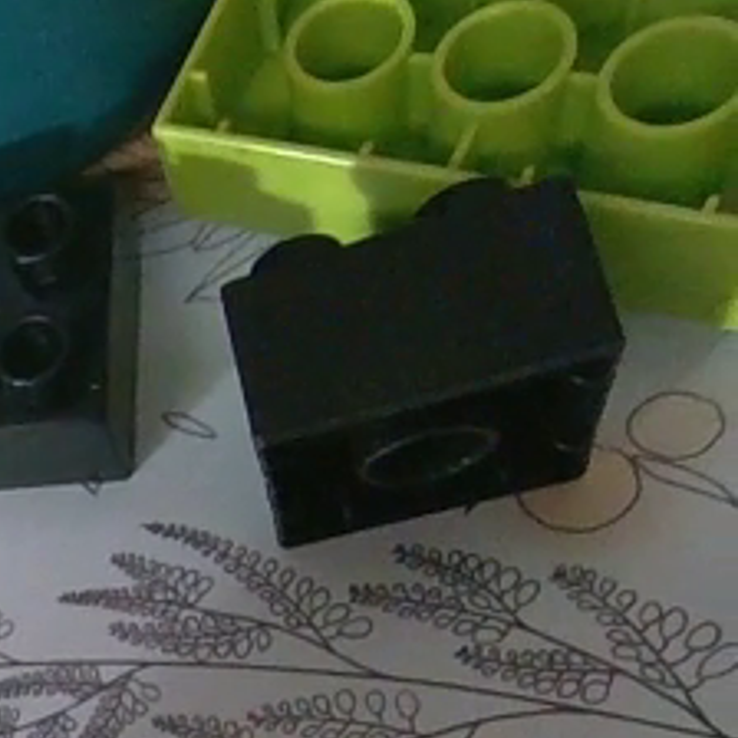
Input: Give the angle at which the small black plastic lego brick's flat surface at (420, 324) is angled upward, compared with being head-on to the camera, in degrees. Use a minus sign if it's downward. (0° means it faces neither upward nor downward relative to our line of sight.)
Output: 27
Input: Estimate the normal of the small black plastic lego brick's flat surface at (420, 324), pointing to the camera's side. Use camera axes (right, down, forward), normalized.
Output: [-0.04, -0.42, -0.90]
